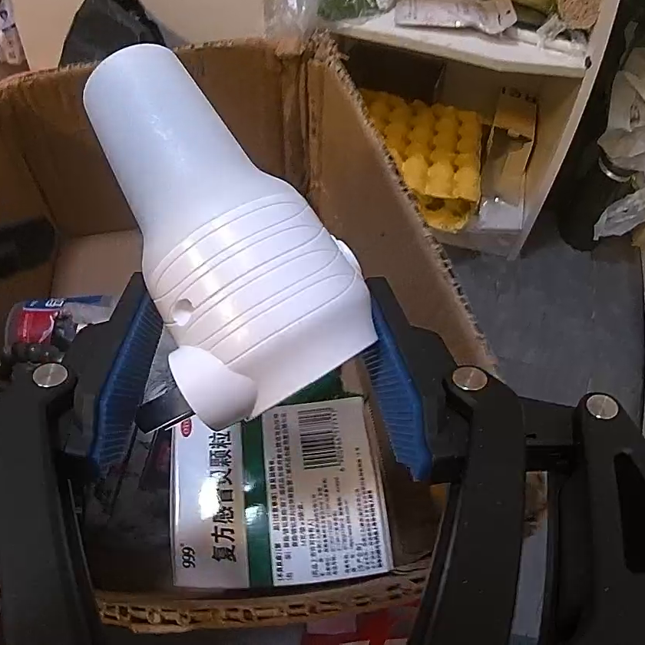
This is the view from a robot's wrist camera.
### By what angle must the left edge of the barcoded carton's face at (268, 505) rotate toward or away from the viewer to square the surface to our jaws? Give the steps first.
Normal (right, down, forward): (0.02, -0.47, -0.88)
Line between the fingertips: (0.99, -0.02, 0.13)
Result: Turn it 5° toward the viewer

